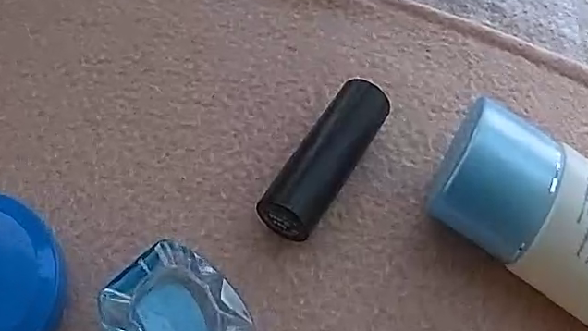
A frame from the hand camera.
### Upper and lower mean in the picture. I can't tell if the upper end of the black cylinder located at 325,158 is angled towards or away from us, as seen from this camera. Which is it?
Away from us

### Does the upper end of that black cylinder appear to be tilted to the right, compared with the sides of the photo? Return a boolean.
True

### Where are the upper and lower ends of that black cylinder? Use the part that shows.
374,84 and 274,232

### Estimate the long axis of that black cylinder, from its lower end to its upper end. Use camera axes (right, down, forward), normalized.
x=0.50, y=-0.71, z=0.50

